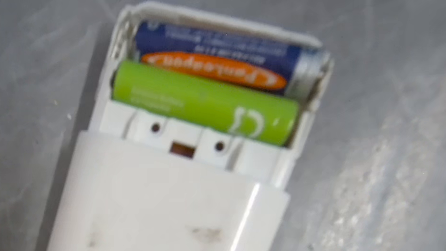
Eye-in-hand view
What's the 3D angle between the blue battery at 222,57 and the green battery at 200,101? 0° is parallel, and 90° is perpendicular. 2 degrees
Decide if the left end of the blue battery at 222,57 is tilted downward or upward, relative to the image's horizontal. up
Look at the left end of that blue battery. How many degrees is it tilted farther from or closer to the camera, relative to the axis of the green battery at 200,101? 1 degree farther
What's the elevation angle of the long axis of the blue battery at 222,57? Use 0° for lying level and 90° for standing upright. 3 degrees
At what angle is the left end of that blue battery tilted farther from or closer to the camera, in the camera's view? 3 degrees farther
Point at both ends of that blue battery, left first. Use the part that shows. 134,38 and 320,77
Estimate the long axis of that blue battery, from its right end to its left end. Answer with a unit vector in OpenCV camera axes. [-0.96, -0.28, 0.00]
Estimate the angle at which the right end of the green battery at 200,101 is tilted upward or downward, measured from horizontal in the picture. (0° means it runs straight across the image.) 15 degrees down
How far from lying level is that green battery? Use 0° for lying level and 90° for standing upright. 1 degree
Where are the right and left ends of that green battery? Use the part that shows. 294,127 and 114,77
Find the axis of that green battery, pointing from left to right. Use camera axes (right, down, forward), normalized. [0.95, 0.31, 0.03]
